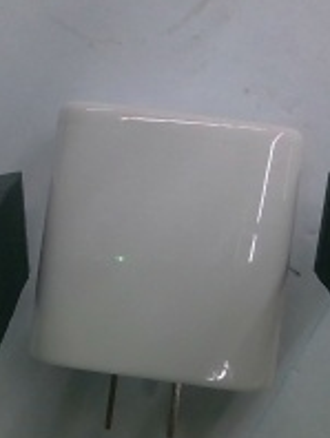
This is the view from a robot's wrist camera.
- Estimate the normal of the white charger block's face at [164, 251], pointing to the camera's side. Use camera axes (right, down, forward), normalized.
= [0.05, 0.04, -1.00]
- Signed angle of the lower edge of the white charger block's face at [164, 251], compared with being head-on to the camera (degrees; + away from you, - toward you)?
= 6
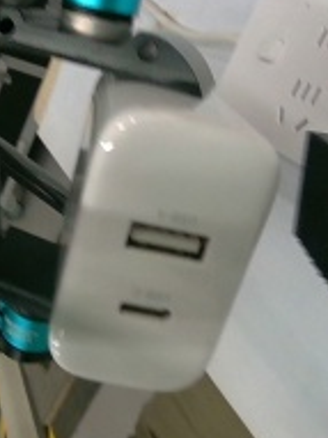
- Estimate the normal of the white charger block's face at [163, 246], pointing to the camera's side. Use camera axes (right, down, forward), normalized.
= [0.08, 0.45, -0.89]
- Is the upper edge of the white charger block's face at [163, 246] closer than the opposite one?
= Yes.
